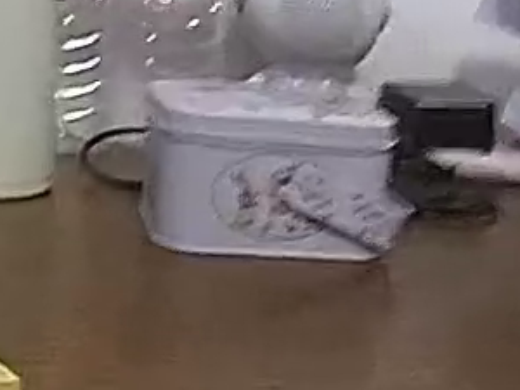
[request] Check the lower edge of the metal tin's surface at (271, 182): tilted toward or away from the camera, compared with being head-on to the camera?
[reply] away from the camera
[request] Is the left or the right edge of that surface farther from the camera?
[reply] the right edge
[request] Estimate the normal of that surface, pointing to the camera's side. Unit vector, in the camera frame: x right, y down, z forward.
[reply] [0.19, 0.20, -0.96]
